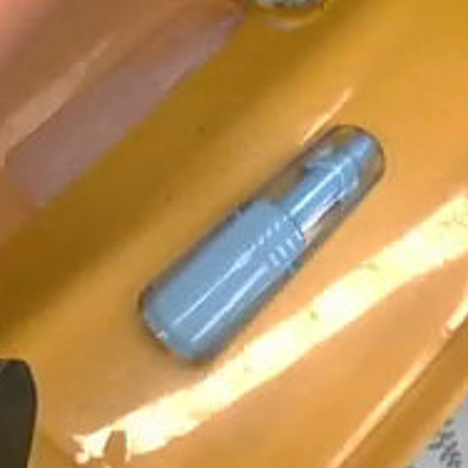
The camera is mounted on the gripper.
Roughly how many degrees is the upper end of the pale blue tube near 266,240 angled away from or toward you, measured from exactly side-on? Away by 16°.
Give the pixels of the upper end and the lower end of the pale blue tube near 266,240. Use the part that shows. 369,135 and 165,344
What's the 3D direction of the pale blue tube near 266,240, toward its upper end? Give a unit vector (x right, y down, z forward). x=0.68, y=-0.69, z=0.26
